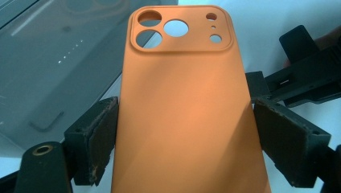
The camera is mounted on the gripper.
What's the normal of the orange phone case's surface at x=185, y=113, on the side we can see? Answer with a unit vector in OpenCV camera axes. [0.03, -0.35, -0.94]
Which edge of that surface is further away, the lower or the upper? Upper
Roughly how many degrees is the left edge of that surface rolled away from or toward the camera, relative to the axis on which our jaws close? 1 degree toward
